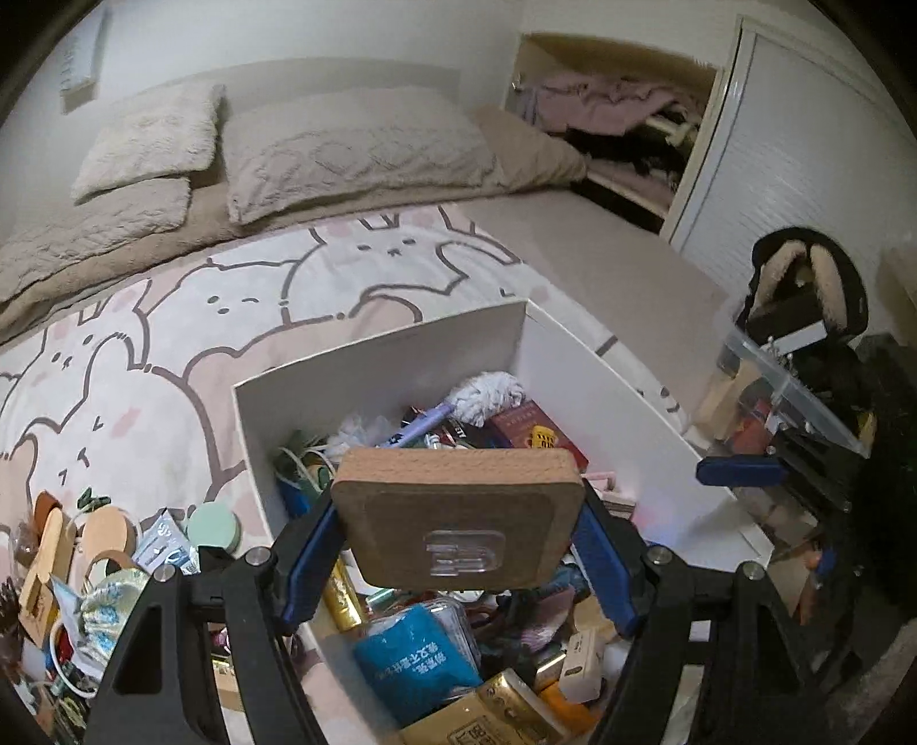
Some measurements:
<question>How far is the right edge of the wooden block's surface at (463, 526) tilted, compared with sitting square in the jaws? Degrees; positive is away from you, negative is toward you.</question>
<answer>0</answer>
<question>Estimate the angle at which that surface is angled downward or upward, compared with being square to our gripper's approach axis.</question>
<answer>10 degrees downward</answer>
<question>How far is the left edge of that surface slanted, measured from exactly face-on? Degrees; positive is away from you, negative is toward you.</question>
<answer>-3</answer>
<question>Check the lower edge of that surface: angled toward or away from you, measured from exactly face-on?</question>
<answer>away from me</answer>
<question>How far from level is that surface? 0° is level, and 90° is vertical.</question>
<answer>65 degrees</answer>
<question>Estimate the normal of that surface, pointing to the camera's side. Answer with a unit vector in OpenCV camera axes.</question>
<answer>[0.03, 0.37, -0.93]</answer>
